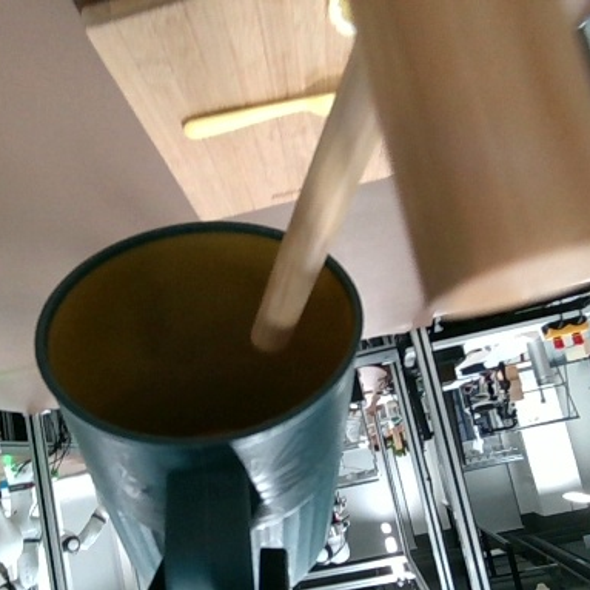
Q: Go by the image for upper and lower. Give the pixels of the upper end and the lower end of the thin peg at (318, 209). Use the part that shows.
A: (381, 47) and (263, 351)
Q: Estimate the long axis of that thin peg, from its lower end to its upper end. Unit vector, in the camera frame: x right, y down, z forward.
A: (0.26, -0.64, -0.73)
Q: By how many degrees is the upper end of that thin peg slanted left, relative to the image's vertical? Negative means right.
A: -21
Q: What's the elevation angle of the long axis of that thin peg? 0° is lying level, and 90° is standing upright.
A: 20 degrees
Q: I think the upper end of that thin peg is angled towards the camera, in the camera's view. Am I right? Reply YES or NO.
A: YES
